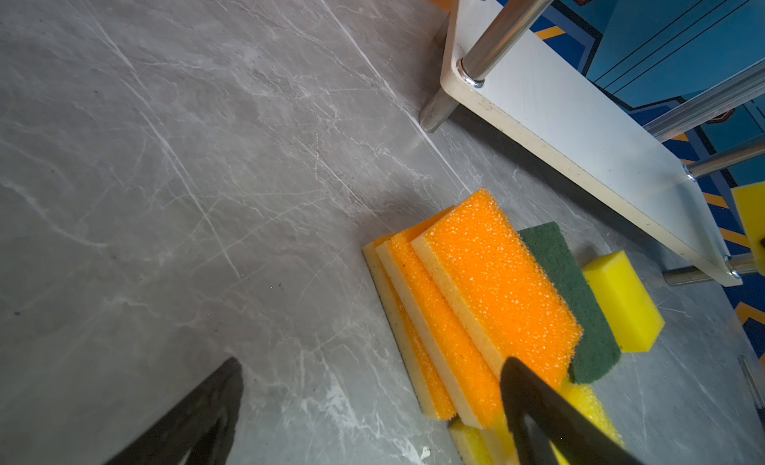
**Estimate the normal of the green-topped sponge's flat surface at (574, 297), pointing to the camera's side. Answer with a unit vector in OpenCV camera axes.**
(0.42, -0.35, -0.84)

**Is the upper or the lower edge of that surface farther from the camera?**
the upper edge

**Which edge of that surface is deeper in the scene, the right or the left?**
the right edge

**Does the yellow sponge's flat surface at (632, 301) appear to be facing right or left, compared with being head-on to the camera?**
right

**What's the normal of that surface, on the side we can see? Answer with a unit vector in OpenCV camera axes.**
(0.43, -0.32, -0.84)

